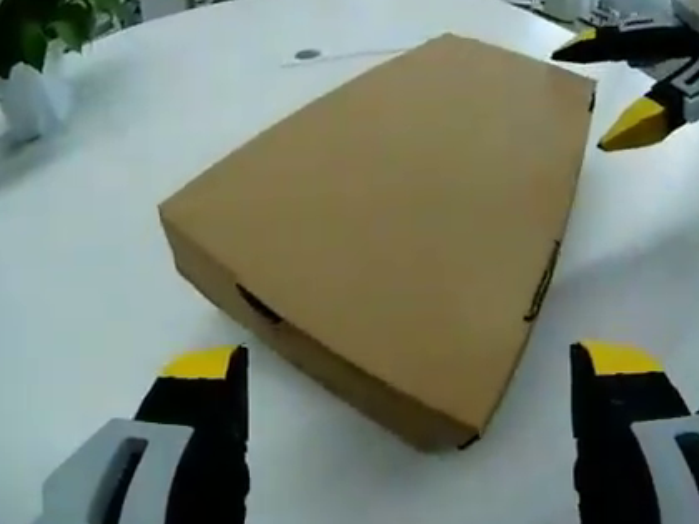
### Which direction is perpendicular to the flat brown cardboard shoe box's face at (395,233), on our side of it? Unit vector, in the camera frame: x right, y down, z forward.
[-0.06, -0.58, -0.81]

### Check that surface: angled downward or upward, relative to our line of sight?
upward

